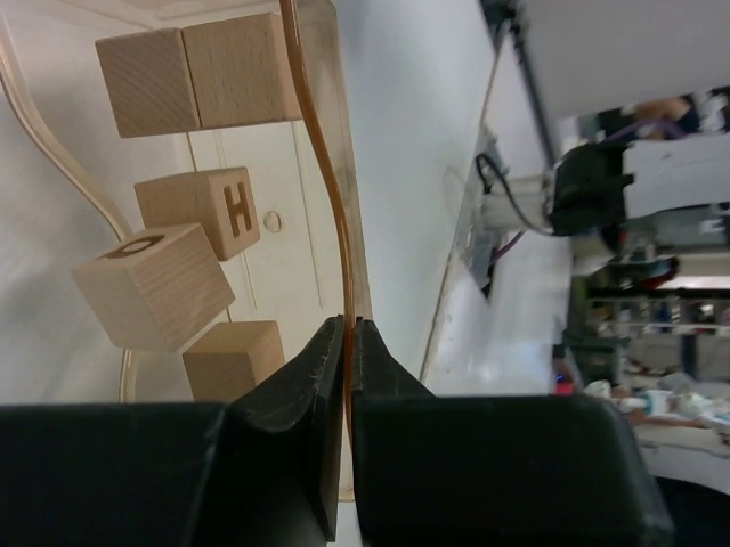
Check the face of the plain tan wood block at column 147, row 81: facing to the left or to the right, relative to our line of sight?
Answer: to the left
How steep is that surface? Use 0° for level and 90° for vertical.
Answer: 73 deg
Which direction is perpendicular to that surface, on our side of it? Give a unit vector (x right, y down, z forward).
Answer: x=-0.27, y=0.25, z=-0.93
